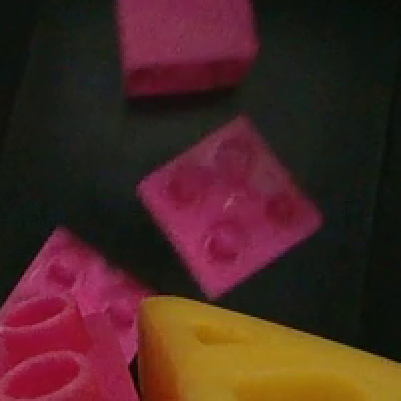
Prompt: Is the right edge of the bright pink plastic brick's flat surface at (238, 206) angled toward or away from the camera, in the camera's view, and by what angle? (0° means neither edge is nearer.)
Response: Away by 6°.

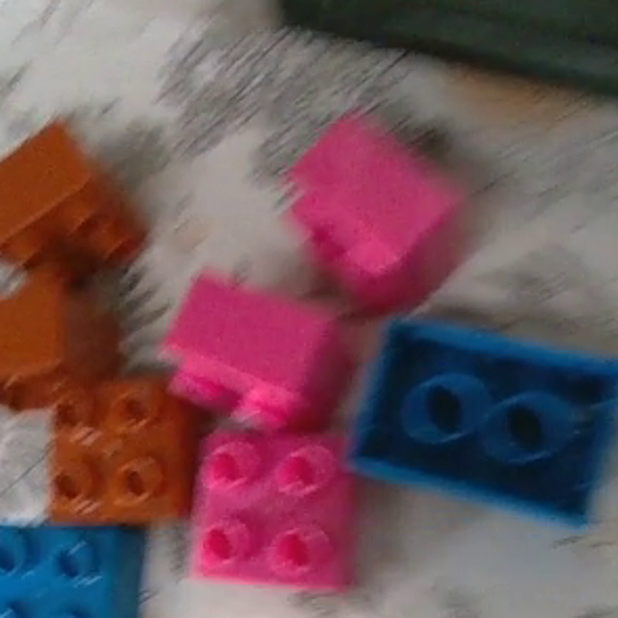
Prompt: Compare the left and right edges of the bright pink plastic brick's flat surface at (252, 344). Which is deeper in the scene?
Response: Left.

